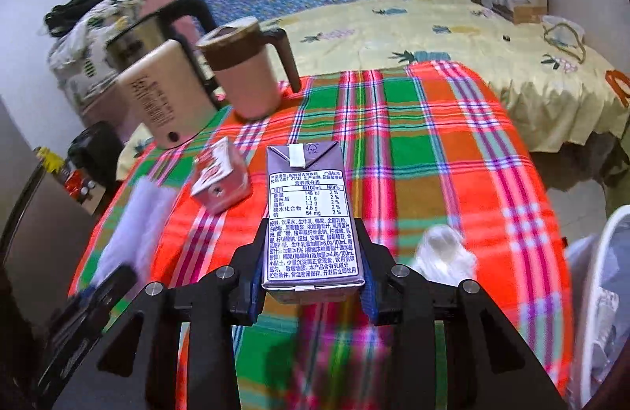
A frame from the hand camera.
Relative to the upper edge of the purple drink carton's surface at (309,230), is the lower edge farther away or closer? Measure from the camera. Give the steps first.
Normal (right, down, forward): (0.00, -0.50, -0.87)
Result: Closer.
